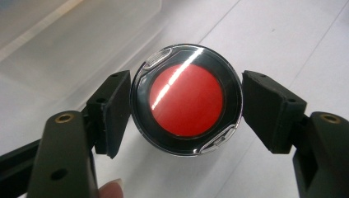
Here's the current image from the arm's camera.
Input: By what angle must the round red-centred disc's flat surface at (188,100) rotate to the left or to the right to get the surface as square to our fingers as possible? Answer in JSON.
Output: {"turn": "left", "degrees": 1}
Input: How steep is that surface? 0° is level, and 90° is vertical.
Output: 8°
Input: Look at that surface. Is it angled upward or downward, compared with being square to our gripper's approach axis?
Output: up
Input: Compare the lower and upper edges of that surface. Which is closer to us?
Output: lower
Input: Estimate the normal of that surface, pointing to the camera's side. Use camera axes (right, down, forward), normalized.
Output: [0.01, -0.18, -0.98]
